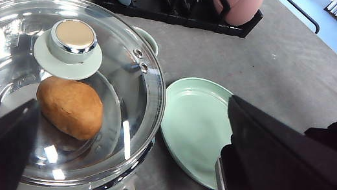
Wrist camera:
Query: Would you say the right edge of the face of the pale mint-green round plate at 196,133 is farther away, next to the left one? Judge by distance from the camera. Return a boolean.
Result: true
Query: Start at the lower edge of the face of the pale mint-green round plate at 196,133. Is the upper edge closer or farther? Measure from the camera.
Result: farther
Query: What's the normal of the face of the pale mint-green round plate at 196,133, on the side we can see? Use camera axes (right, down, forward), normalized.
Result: x=0.42, y=-0.53, z=-0.74
